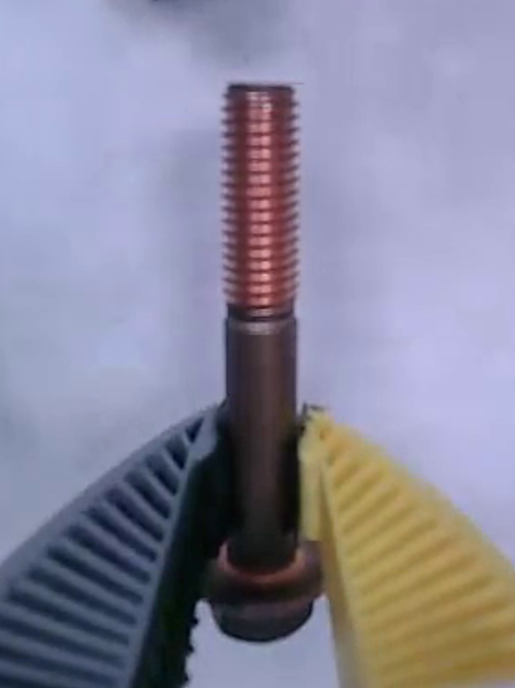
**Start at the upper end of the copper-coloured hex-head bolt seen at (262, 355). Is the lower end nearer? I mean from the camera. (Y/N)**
N

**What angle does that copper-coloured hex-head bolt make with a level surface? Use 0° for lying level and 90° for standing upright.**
6°

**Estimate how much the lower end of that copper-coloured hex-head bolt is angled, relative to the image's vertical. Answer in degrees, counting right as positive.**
2

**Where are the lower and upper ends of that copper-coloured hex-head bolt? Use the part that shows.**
(270, 640) and (255, 85)

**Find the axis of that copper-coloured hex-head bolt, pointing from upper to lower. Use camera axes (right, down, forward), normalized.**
x=0.03, y=0.94, z=0.34

